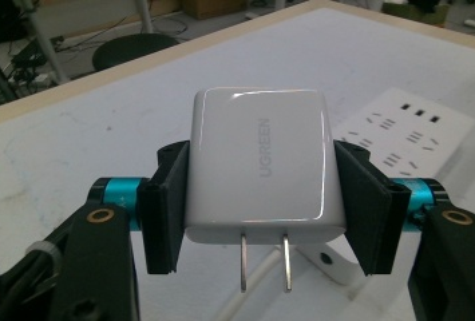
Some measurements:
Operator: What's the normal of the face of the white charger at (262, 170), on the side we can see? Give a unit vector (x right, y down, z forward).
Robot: [-0.01, -0.46, -0.89]
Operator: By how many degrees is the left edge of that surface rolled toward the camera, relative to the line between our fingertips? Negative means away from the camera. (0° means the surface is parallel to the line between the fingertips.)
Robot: -1
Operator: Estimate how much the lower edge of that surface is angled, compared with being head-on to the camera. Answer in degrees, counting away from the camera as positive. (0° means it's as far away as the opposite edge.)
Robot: -25
